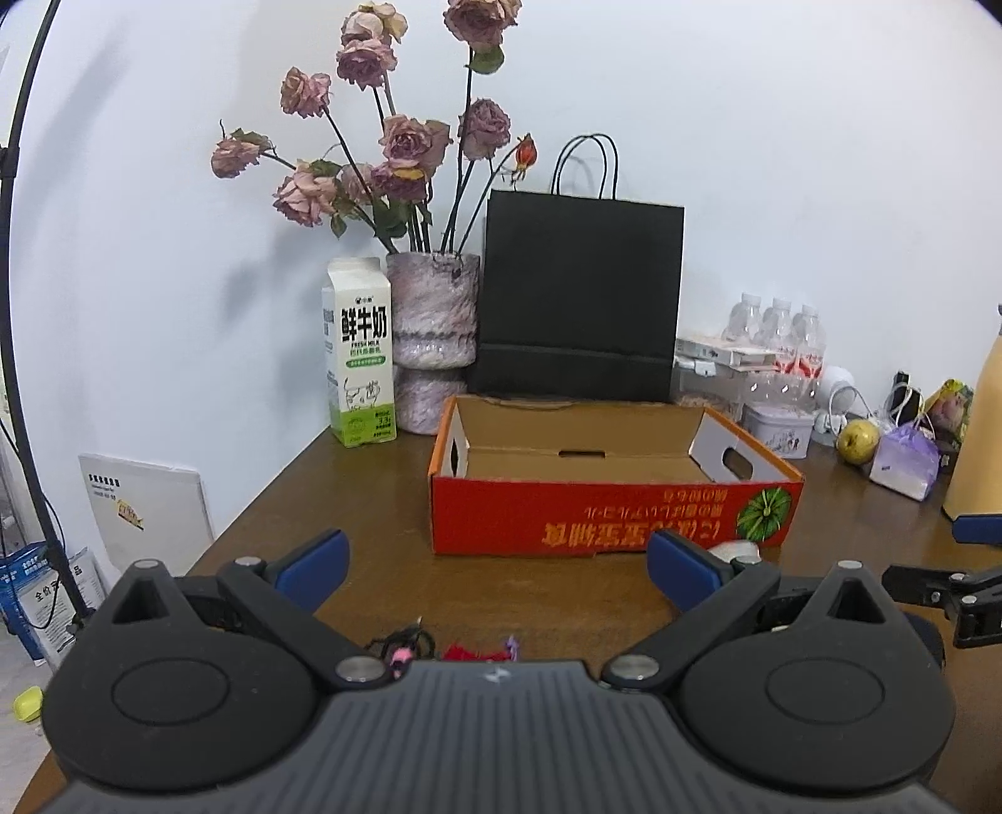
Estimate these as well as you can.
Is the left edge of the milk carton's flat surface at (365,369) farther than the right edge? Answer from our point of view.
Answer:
No.
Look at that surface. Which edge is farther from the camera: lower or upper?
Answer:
The lower edge.
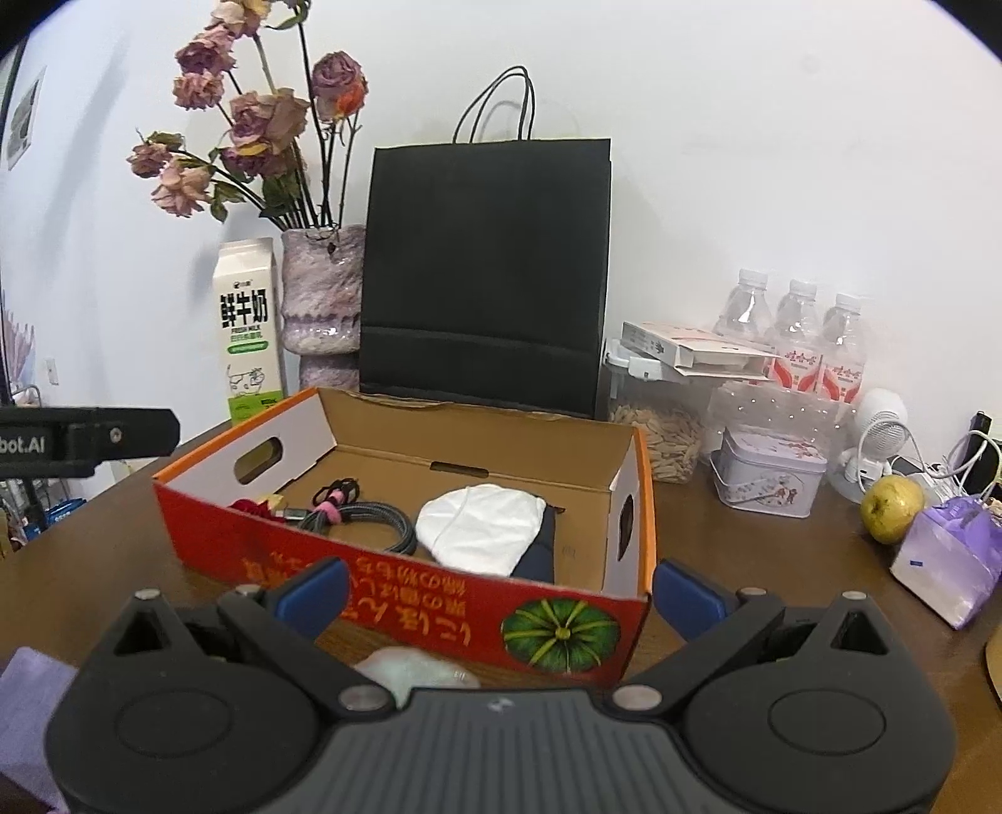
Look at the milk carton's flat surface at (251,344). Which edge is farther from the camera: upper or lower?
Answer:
The lower edge.
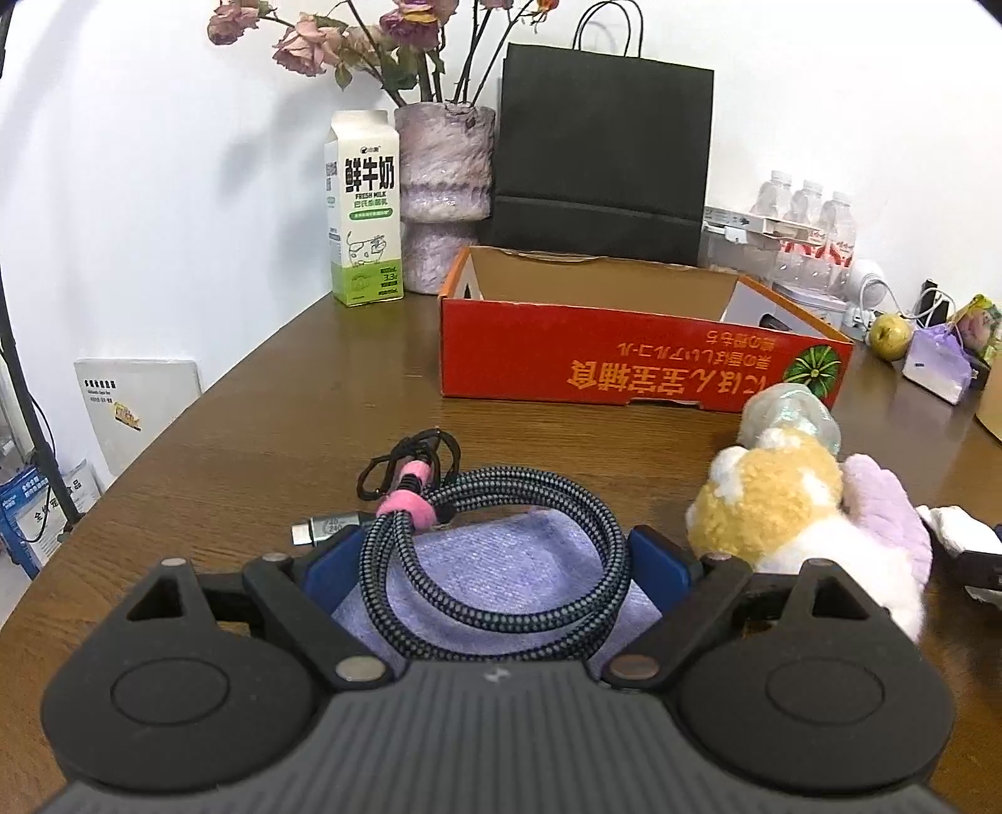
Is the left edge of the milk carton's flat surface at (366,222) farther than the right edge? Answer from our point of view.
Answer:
No.
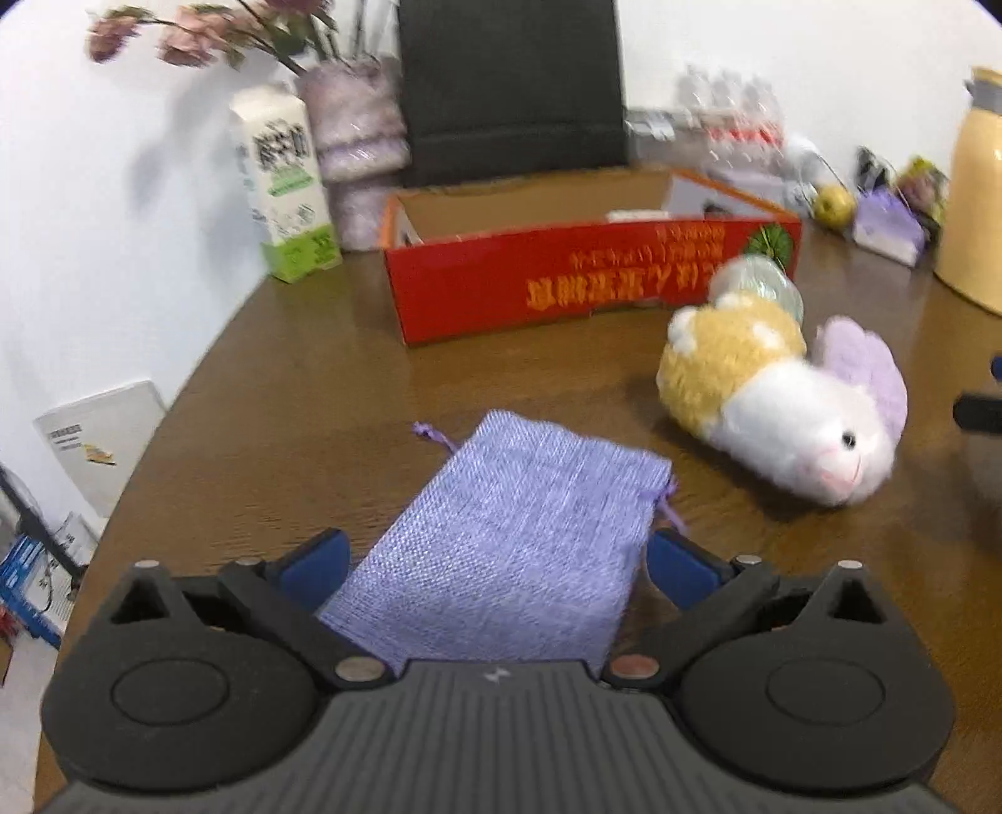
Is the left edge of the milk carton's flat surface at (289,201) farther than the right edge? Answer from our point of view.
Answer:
No.
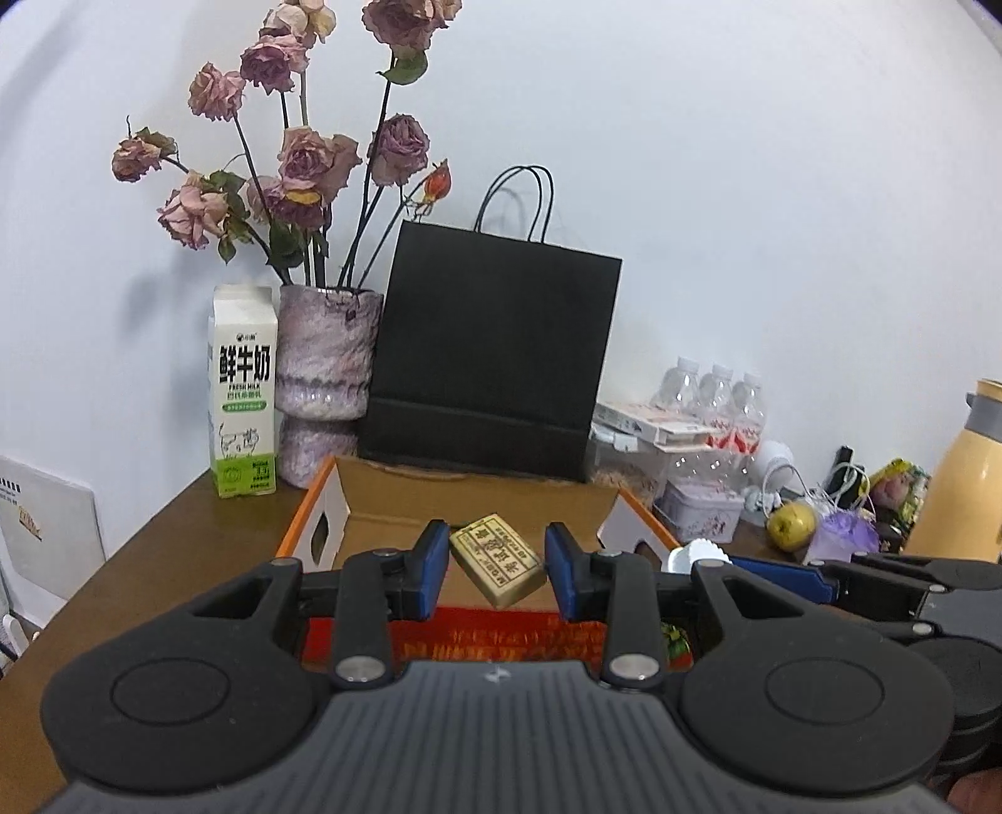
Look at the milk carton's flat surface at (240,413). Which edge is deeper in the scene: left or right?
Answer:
The right edge.
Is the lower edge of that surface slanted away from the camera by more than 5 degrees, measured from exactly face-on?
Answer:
Yes.
